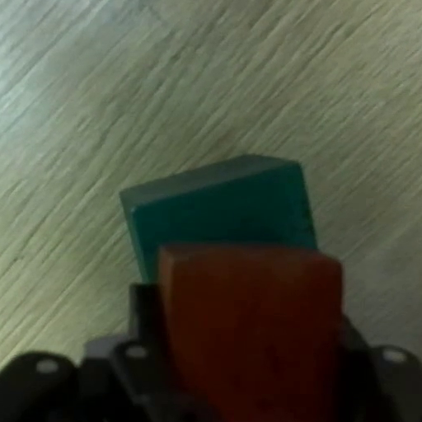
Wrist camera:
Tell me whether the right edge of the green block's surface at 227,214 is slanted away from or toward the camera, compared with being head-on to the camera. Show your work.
Normal (right, down, forward): [0.20, 0.10, -0.97]
Result: Away from the camera.

